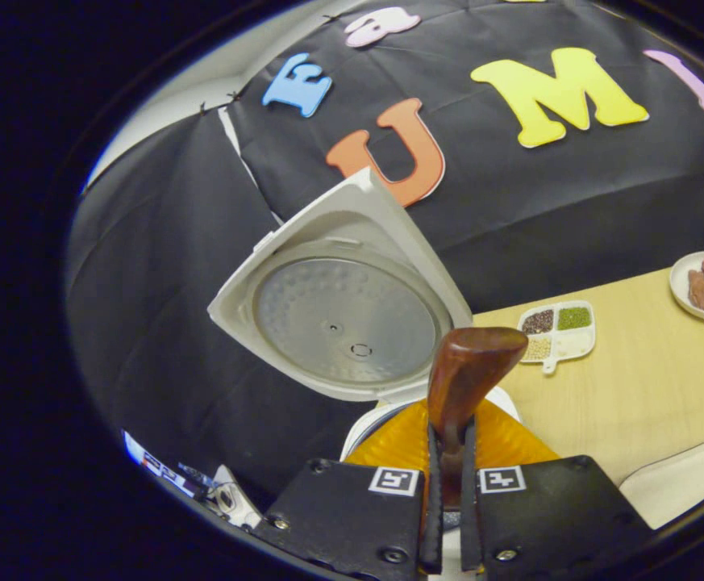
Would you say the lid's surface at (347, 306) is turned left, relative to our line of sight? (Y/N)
Y

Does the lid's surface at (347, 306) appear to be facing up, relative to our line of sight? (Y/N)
N

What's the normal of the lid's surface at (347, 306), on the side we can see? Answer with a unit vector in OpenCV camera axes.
x=-0.19, y=0.57, z=-0.80

